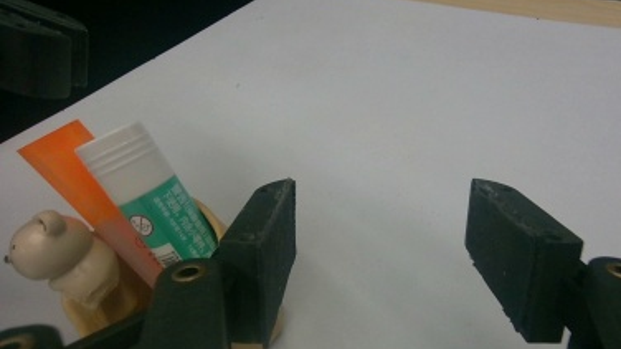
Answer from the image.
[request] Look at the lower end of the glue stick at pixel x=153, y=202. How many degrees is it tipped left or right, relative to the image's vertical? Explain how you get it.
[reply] Ends: lower x=195, y=265; upper x=108, y=134
Result: 33° right.
